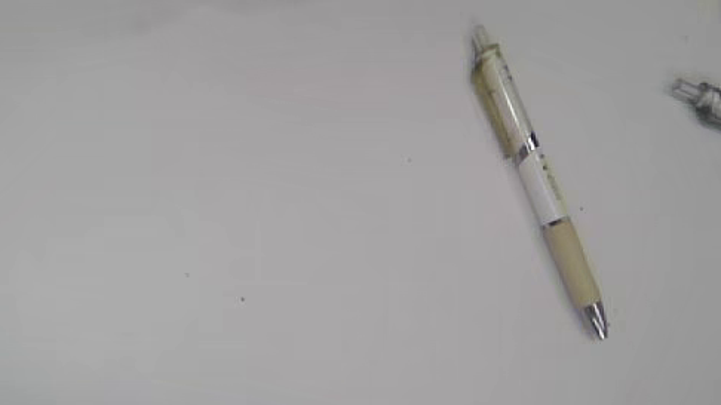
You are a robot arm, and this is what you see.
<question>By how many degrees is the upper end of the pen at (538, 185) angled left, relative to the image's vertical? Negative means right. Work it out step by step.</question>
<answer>Ends: upper (471, 29); lower (604, 338)
Result: 23</answer>
